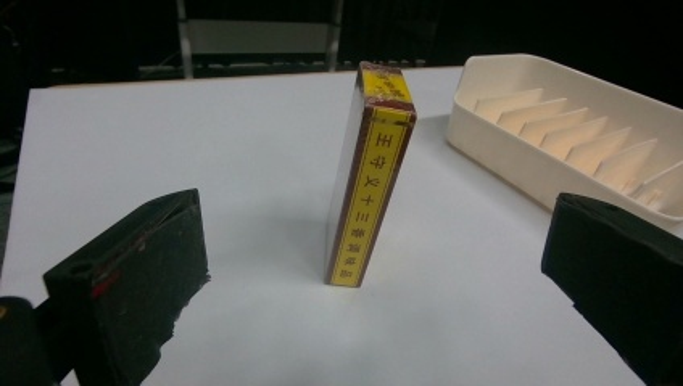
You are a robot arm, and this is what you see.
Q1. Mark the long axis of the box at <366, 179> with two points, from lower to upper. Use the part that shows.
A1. <340, 286> and <393, 67>

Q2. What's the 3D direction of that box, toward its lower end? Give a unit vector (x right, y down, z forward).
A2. x=-0.16, y=0.82, z=0.55

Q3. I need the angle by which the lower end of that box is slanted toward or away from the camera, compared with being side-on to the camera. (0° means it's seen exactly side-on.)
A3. Away by 34 deg

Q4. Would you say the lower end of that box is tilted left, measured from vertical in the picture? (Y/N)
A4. Y

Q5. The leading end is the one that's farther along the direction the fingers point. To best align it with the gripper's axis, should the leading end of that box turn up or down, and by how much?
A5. Turn it up by 74 deg

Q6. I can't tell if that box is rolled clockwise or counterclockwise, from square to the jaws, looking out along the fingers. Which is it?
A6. Clockwise

